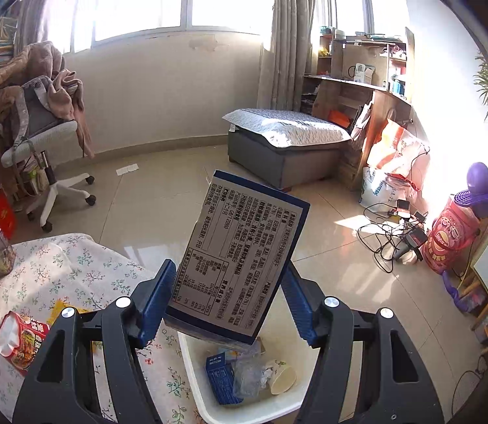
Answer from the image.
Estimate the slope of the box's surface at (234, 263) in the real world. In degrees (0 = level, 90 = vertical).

46°.

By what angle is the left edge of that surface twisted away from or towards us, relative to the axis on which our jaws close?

3° away.

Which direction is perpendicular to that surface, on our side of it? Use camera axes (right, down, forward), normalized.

[0.02, -0.13, -0.99]

